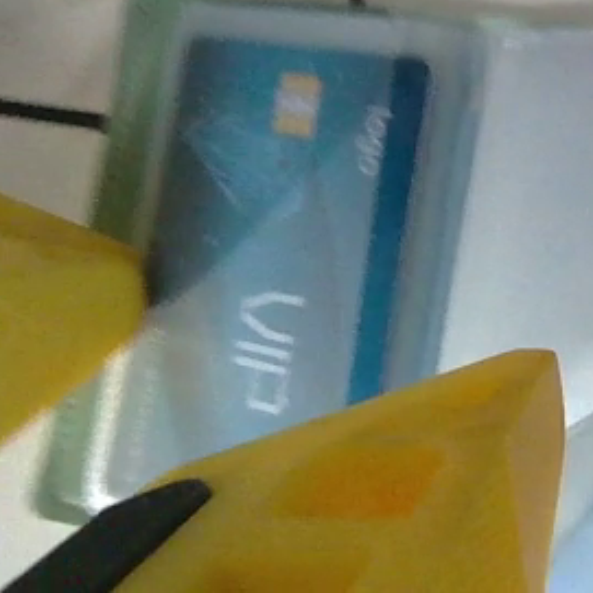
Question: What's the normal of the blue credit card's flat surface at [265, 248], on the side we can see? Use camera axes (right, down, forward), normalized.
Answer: [-0.61, 0.03, -0.79]

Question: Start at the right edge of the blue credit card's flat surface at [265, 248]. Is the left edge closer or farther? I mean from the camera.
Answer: Farther

